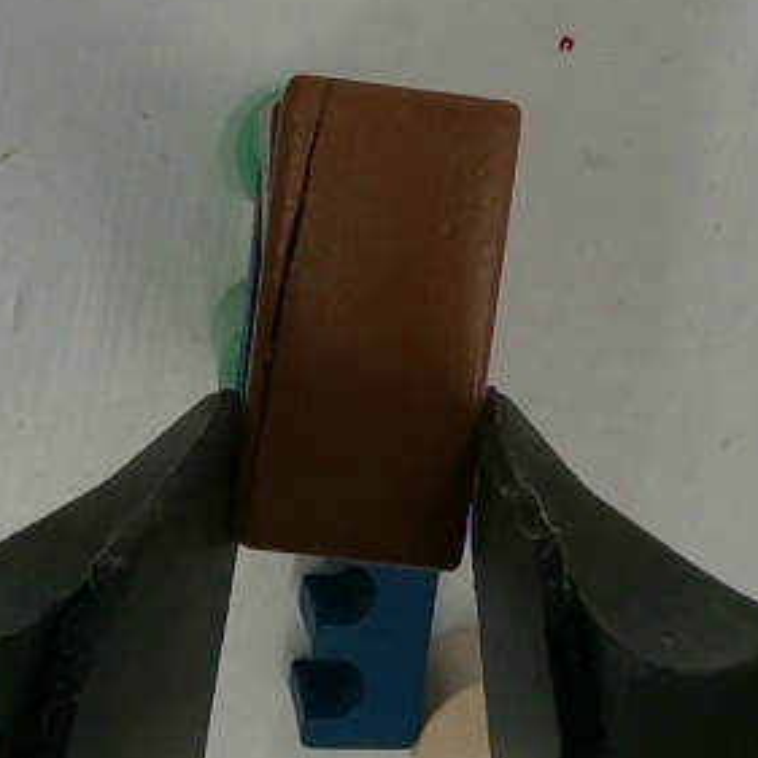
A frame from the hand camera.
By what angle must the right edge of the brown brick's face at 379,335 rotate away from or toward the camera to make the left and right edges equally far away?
Turn it toward the camera by 1°.
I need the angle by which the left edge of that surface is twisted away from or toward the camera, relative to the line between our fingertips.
Toward the camera by 3°.
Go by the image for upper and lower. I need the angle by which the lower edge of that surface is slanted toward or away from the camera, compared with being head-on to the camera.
Away from the camera by 7°.
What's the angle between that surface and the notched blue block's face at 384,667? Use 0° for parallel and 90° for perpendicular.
12°.
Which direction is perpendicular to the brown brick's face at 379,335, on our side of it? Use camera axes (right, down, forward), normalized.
[0.02, 0.17, -0.99]
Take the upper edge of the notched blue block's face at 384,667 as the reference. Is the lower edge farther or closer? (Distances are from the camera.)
Farther.
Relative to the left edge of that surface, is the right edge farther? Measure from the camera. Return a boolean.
True
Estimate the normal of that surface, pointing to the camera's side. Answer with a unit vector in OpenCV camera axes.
[0.21, 0.22, -0.95]
